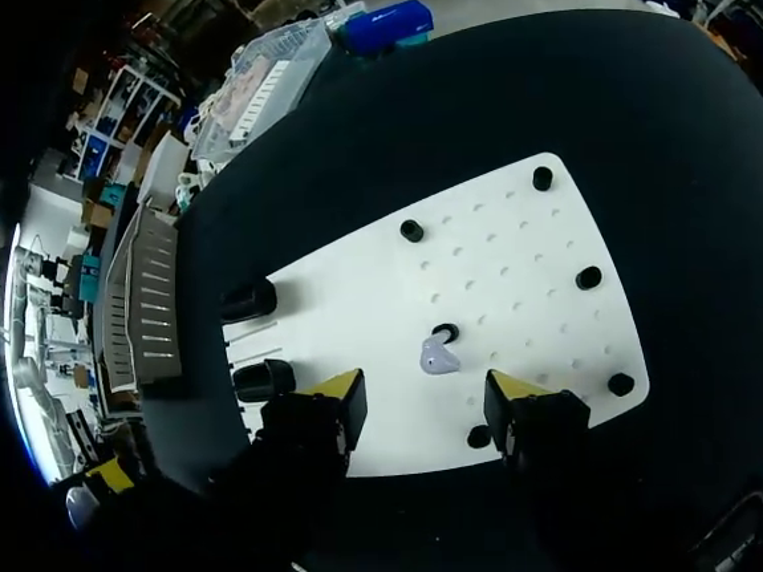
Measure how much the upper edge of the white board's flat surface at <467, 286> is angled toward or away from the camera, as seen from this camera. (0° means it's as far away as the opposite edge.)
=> 7 degrees away
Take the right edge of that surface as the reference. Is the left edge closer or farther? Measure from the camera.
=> farther
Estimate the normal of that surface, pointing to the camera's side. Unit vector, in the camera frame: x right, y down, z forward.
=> (-0.43, -0.12, -0.89)
